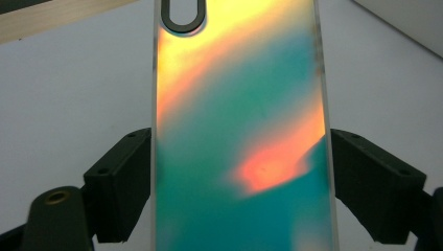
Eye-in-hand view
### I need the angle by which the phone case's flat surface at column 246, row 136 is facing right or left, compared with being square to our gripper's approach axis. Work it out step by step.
Normal (right, down, forward): (0.02, -0.12, -0.99)
Fingers: (0.00, -0.30, 0.95)
Result: 1 degree right

